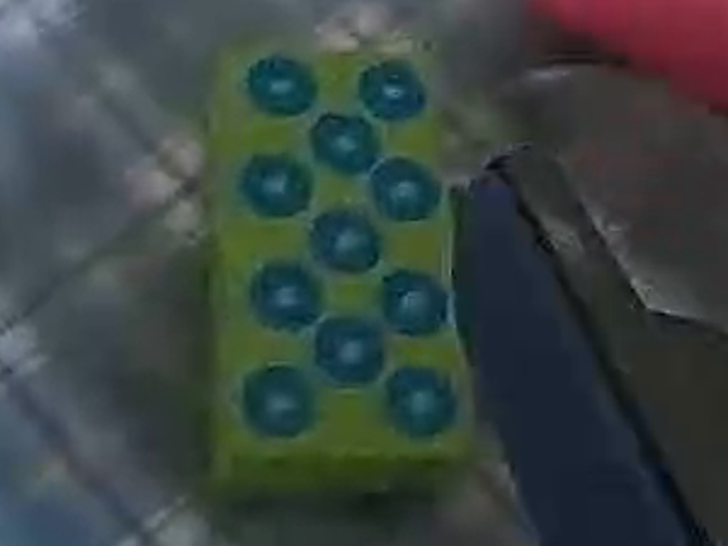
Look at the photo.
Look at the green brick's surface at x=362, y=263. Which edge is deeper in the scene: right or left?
Right

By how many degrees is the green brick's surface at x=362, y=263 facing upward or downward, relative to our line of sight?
Up by 26 degrees

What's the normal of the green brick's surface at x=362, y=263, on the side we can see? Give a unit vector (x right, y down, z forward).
[0.24, -0.43, -0.87]

